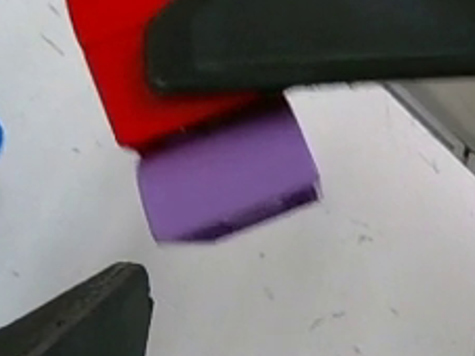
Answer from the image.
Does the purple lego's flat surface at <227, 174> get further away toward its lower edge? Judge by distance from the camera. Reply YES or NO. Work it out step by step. Normal (right, down, forward): [-0.17, -0.31, -0.93]
Result: NO
